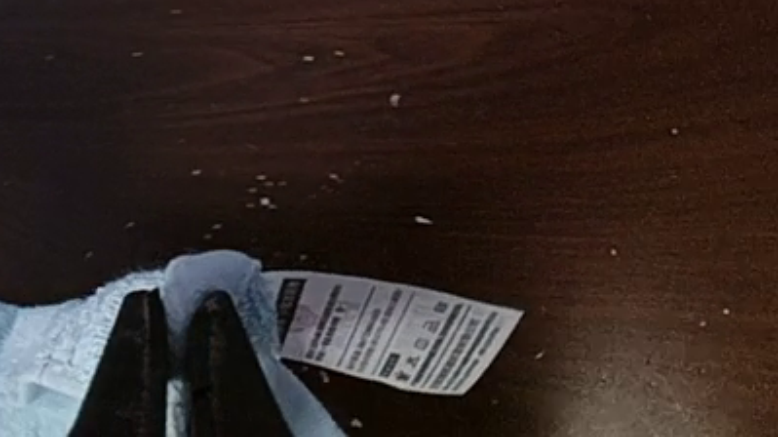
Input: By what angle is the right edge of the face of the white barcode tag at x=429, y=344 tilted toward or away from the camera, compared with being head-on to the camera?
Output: toward by 19 degrees
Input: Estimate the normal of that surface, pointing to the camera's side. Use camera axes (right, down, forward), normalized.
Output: x=-0.39, y=-0.03, z=-0.92
